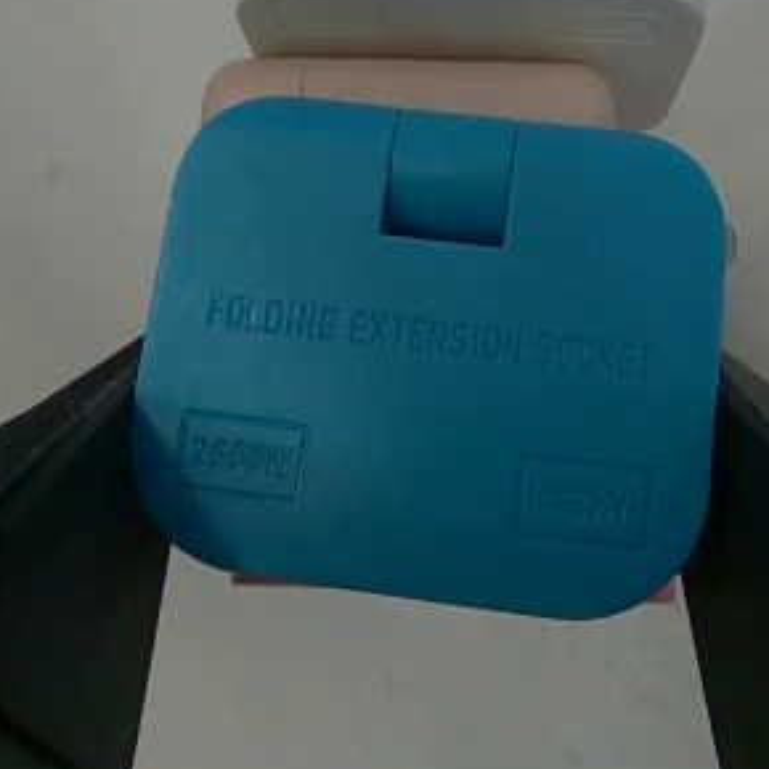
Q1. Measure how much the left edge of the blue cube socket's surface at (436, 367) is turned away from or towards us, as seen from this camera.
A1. 2° away.

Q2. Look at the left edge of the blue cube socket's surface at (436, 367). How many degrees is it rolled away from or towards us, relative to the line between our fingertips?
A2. 2° away.

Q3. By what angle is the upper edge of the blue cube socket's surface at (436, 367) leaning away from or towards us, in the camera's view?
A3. 6° away.

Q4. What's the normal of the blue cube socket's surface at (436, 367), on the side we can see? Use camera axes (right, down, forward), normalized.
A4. [-0.08, -0.09, -0.99]

